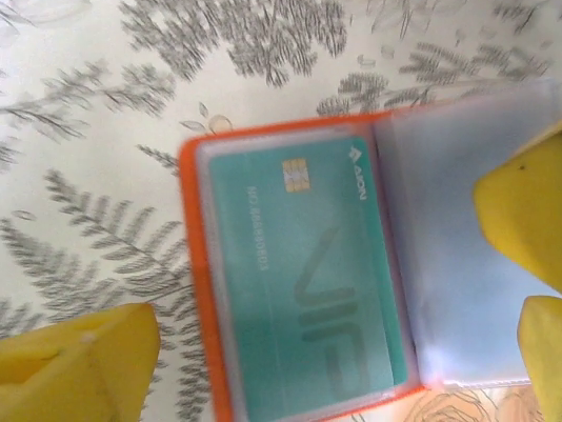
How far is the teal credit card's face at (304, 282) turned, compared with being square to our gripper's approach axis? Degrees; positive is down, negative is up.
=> -33
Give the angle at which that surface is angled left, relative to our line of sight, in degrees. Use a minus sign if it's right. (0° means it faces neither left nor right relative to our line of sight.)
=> -7
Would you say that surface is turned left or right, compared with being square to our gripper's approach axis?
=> Right
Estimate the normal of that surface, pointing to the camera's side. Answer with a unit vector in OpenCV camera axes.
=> x=0.07, y=-0.03, z=-1.00
